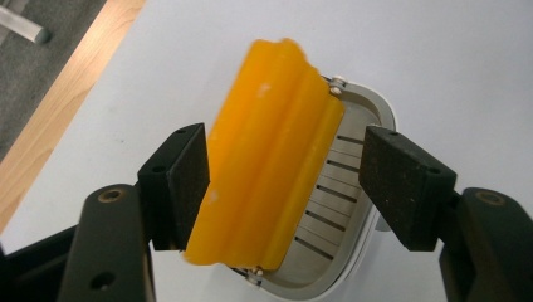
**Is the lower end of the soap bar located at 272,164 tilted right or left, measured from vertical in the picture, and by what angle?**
24° left

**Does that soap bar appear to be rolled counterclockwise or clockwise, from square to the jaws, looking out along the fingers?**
clockwise

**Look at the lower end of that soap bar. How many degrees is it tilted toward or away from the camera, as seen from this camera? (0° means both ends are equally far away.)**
2° toward the camera

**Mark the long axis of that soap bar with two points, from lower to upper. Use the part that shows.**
223,277 and 321,53

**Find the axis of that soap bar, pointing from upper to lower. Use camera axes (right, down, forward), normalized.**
[-0.40, 0.91, -0.06]

